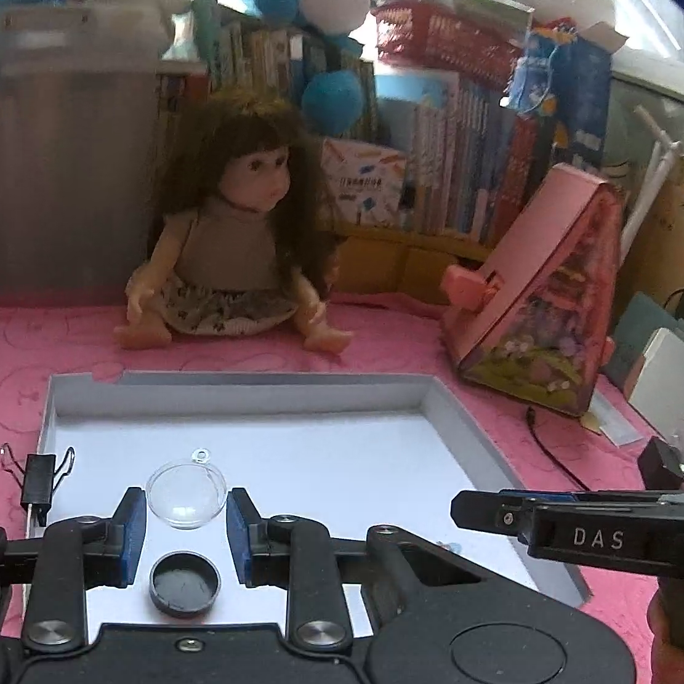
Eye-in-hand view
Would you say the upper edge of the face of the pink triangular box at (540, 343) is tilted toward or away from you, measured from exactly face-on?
Toward me.
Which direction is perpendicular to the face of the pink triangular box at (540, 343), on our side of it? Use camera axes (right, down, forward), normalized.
(0.05, 0.30, -0.95)
